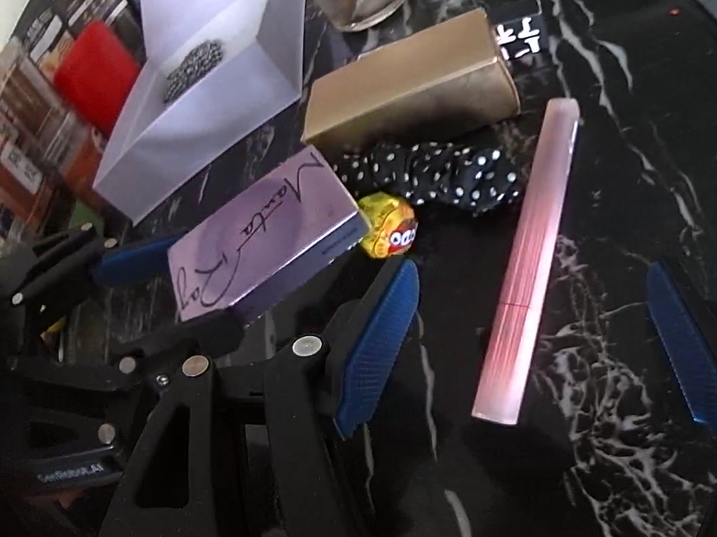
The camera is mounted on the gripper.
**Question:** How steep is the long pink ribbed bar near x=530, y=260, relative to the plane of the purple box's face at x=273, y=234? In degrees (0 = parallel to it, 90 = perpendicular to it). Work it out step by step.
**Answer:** Ends: lower x=494, y=422; upper x=563, y=96
Axis, upper to lower (right, down, forward): x=-0.34, y=0.92, z=-0.18
Other normal: x=-0.37, y=-0.42, z=-0.82
Result: 7 deg

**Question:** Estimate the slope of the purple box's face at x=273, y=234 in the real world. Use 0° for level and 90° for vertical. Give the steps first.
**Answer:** Normal (right, down, forward): x=-0.37, y=-0.42, z=-0.82
Up: x=-0.56, y=-0.36, z=-0.75
Result: 12 deg

